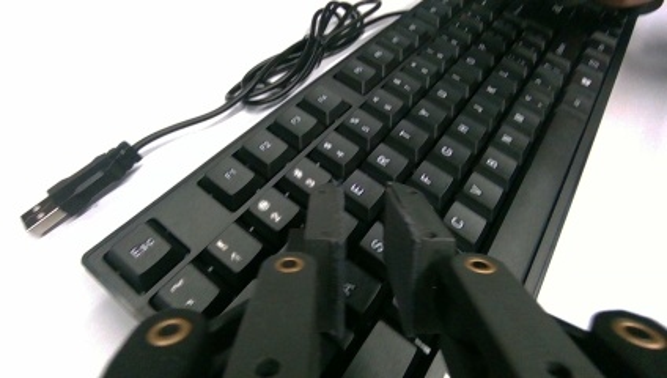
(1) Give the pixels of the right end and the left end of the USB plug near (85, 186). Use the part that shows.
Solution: (134, 148) and (27, 230)
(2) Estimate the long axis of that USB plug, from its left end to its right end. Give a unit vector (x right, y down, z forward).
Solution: [0.59, -0.69, 0.41]
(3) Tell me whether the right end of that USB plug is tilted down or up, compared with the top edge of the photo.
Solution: Up.
